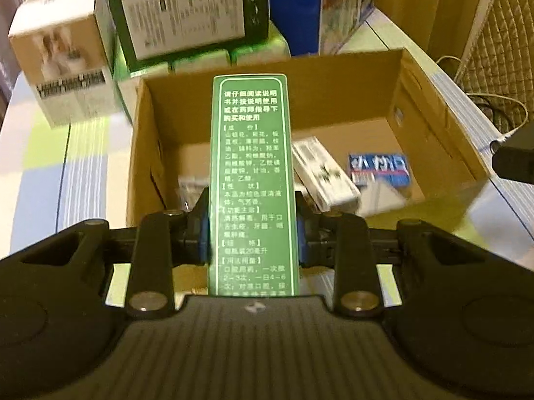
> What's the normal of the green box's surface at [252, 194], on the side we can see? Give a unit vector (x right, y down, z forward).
x=0.03, y=-0.28, z=-0.96
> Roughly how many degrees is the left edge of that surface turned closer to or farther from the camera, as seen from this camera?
0°.
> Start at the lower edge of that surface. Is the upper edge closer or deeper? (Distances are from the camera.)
Deeper.
